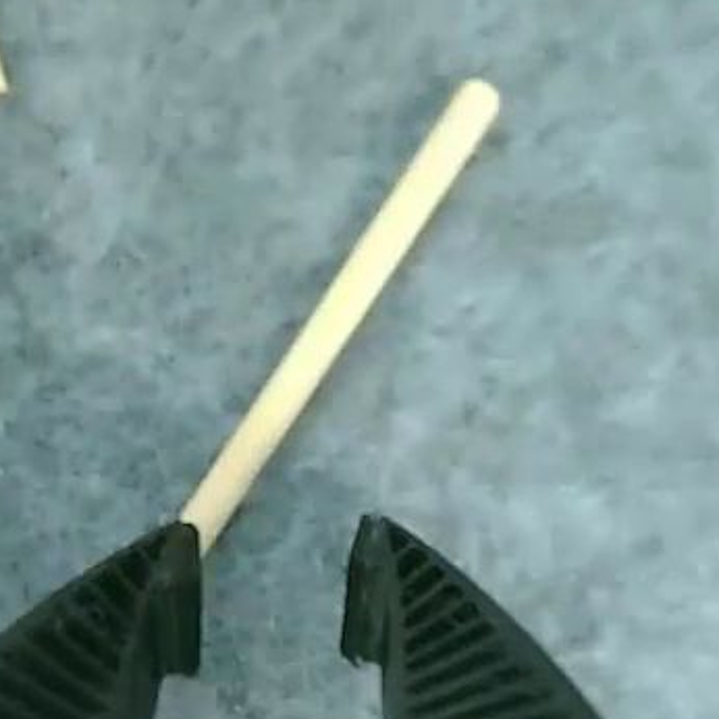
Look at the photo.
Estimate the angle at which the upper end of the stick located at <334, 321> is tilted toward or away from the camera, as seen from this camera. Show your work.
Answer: Ends: upper <489, 85>; lower <188, 542>
Axis, lower to upper (right, down, forward): [0.55, -0.82, -0.13]
Result: 7° toward
